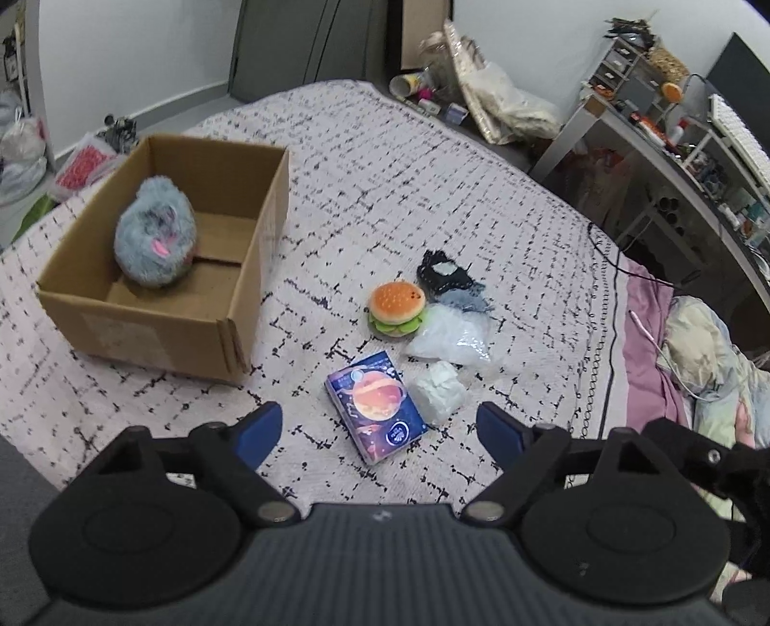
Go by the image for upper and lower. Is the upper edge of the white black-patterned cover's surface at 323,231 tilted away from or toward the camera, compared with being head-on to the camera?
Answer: Away
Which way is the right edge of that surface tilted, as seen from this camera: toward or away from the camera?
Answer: Away
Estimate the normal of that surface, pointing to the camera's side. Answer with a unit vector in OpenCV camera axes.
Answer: [0.28, -0.56, -0.78]
